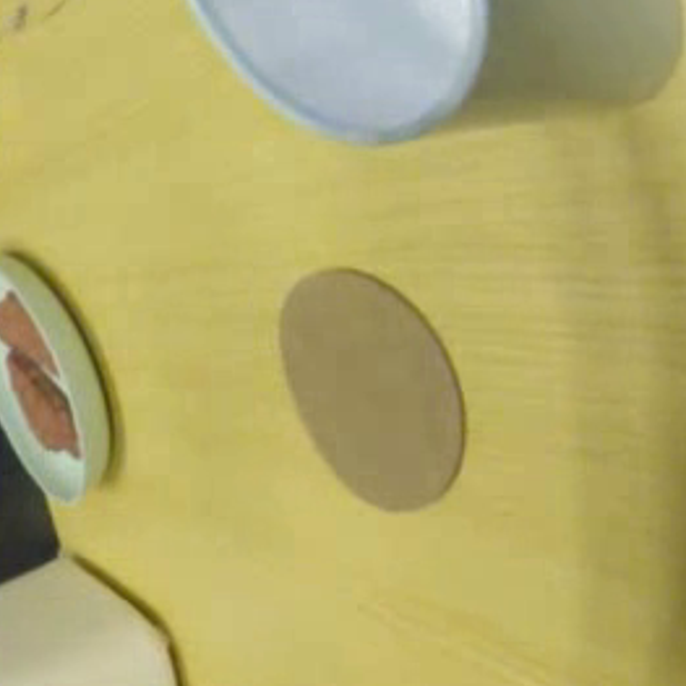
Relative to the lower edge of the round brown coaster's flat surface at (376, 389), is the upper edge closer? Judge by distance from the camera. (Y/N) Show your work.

Normal (right, down, forward): [-0.72, 0.27, -0.64]
Result: Y

